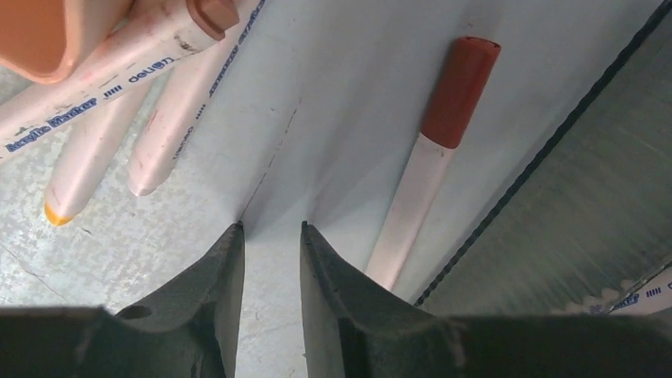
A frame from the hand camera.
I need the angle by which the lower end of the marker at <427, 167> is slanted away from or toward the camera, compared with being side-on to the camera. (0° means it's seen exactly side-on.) Away by 33°
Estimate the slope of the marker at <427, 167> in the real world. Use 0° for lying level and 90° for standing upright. 3°
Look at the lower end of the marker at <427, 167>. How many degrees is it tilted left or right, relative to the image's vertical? Left by 24°
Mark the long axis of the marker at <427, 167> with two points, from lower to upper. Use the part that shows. <376, 283> and <482, 39>
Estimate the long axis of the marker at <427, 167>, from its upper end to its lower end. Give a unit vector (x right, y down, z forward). x=-0.22, y=0.78, z=0.59
